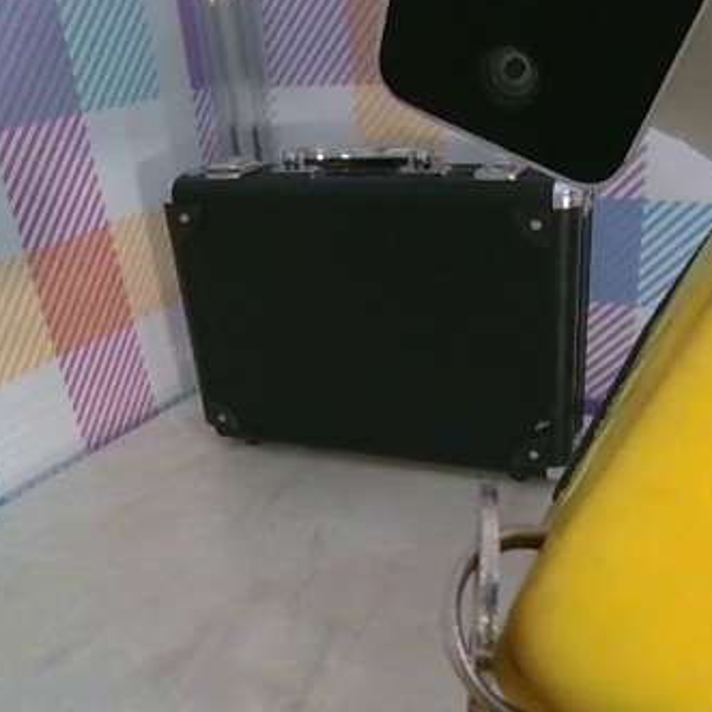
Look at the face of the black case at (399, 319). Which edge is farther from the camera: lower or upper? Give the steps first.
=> Normal (right, down, forward): [-0.40, 0.40, -0.83]
Result: Lower.
